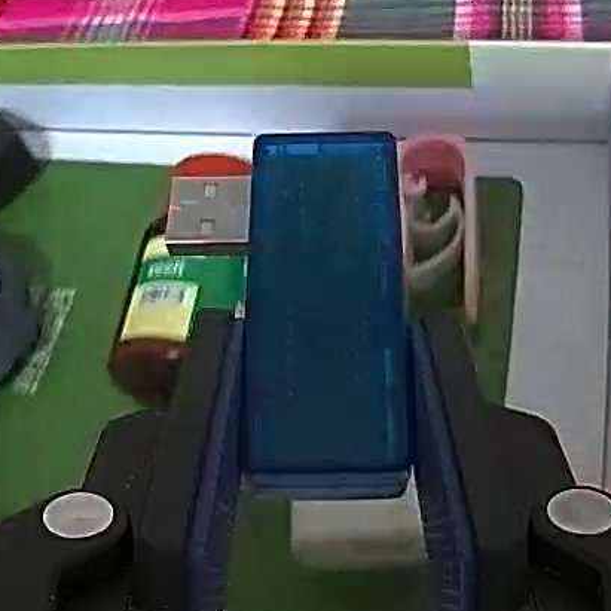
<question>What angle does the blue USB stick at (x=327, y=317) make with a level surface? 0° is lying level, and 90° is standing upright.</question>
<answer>13 degrees</answer>
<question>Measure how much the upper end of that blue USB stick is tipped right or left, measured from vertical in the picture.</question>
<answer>Right by 1 degree</answer>
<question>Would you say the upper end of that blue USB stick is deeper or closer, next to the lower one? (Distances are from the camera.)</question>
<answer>Deeper</answer>
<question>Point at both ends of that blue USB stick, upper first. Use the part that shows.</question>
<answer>(x=330, y=134) and (x=325, y=498)</answer>
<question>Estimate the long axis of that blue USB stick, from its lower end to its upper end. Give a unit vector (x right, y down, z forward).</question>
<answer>(0.02, -0.94, 0.33)</answer>
